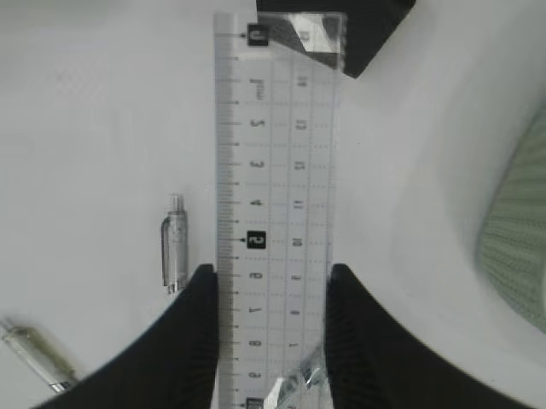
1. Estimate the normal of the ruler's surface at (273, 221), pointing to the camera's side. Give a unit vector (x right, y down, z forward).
x=0.01, y=0.24, z=-0.97
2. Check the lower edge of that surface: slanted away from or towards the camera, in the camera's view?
Away.
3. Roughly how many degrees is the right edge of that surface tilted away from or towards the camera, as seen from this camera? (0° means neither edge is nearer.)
1° away.
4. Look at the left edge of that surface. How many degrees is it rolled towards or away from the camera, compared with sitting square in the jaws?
1° away.
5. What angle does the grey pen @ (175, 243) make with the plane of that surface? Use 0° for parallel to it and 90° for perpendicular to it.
12°.
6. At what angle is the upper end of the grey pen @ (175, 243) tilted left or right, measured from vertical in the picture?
0°.
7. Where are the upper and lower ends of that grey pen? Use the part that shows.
(175, 194) and (175, 293)
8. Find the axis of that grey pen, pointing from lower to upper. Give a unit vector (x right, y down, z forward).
x=0.00, y=-1.00, z=-0.03
